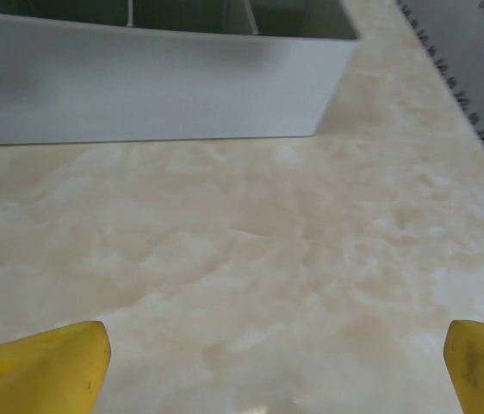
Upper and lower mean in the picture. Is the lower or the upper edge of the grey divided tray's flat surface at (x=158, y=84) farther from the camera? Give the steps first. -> Normal (right, down, forward): [0.16, 0.86, -0.48]
Result: Lower.
